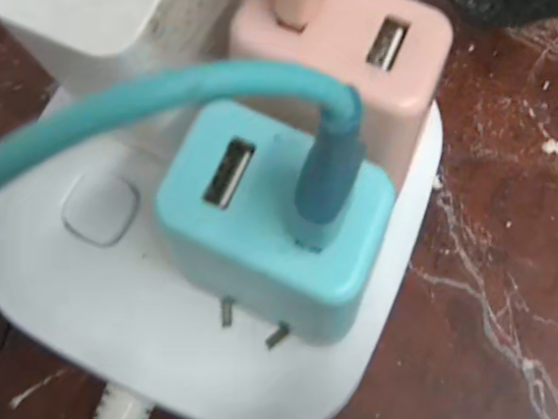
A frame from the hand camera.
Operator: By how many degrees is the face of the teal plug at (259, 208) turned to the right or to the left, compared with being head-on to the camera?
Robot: 8° to the left
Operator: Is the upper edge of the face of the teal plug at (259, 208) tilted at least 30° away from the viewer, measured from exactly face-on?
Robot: no
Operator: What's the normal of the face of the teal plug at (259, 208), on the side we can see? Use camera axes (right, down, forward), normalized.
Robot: [-0.10, -0.28, -0.96]
